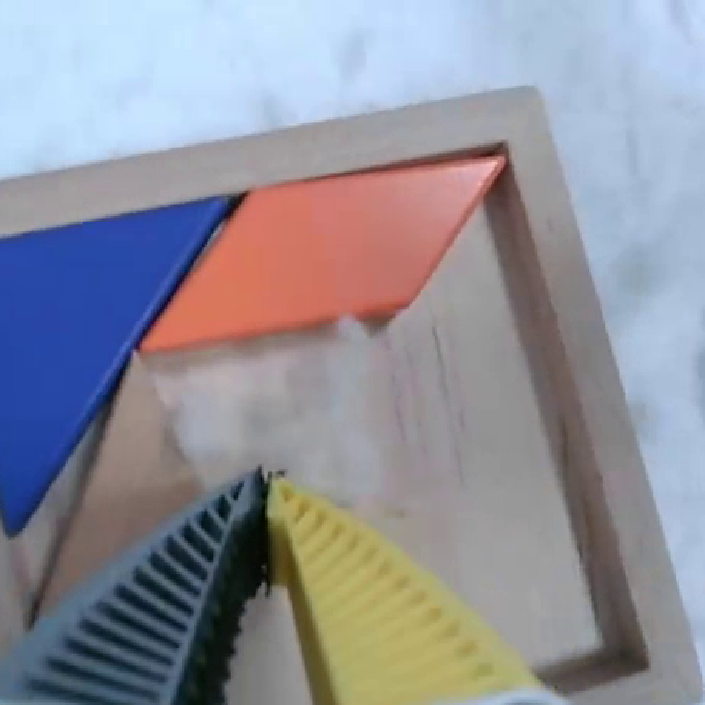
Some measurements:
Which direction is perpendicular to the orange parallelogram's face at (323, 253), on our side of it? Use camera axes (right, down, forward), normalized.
[0.23, 0.00, -0.97]
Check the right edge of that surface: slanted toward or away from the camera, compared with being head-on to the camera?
away from the camera
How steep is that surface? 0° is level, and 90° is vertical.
1°
